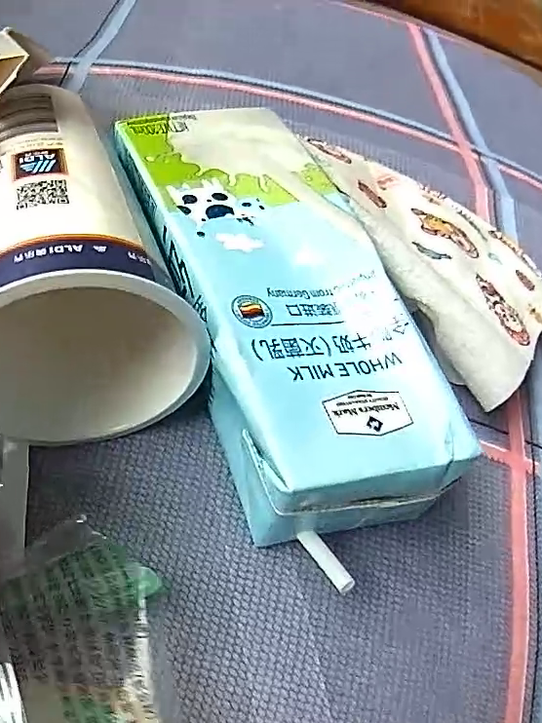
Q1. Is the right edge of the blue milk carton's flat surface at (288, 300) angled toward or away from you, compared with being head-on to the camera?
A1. Away.

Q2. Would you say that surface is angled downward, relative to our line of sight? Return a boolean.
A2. False

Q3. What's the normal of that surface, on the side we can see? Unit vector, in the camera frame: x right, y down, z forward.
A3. [0.18, -0.55, -0.82]

